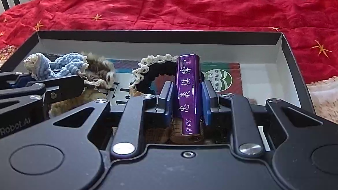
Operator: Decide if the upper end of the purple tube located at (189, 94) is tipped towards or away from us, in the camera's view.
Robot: away
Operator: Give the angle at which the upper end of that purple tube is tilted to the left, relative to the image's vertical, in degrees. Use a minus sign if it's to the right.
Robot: 0
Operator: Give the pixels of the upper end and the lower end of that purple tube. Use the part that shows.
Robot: (189, 54) and (189, 135)
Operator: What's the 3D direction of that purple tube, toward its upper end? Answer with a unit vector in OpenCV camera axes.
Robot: x=0.07, y=-0.74, z=0.67
